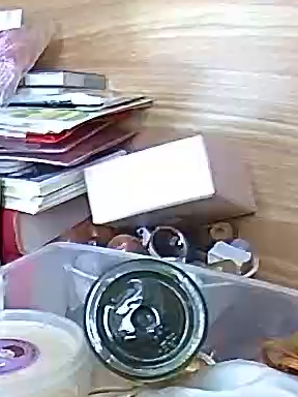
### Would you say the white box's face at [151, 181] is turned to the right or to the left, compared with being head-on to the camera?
Left.

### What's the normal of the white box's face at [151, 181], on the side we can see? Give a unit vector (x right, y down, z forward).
x=-0.44, y=-0.06, z=-0.90

